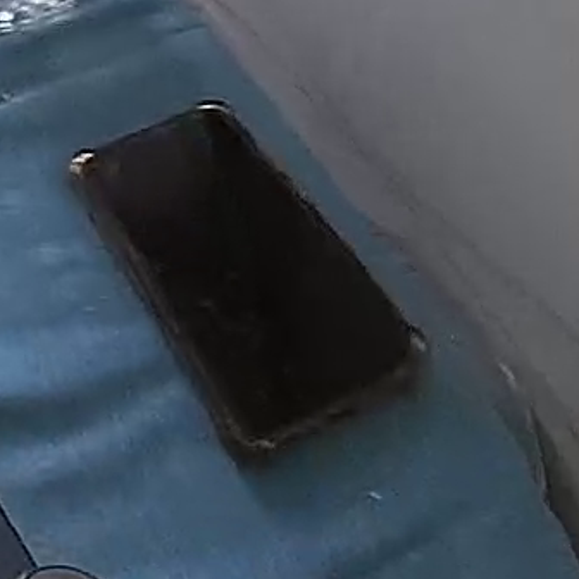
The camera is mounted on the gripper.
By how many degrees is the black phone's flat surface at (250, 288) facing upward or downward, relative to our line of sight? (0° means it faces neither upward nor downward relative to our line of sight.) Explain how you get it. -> Normal (right, down, forward): x=0.03, y=-0.66, z=-0.75
Result: Upward by 42°
